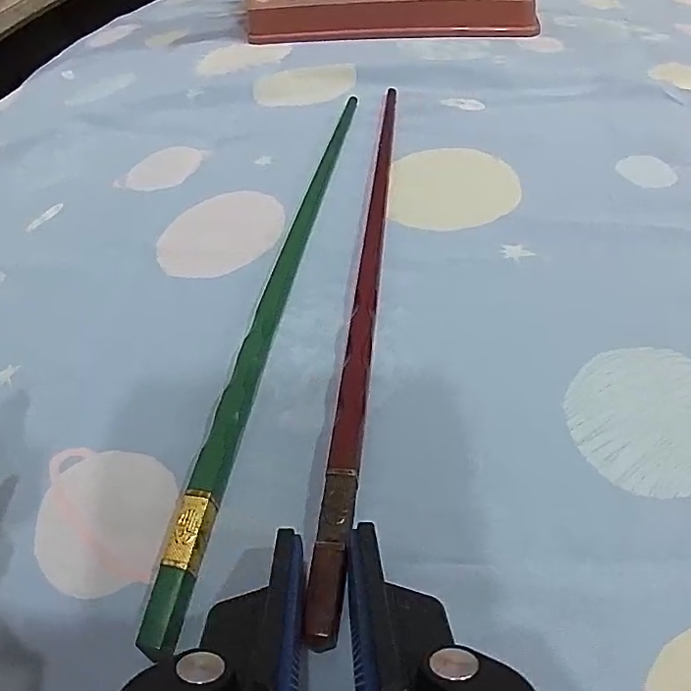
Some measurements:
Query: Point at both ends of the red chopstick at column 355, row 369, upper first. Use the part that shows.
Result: column 391, row 88 and column 315, row 650
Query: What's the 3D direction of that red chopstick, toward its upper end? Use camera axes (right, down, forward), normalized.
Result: x=0.11, y=-0.74, z=0.67
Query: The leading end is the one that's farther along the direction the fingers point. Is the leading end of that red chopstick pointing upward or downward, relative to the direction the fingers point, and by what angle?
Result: 38° upward
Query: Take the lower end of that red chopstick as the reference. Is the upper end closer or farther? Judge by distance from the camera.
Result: farther
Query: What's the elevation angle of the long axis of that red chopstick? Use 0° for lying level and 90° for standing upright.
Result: 1°
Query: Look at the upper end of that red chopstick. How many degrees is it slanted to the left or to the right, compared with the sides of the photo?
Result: 8° to the right
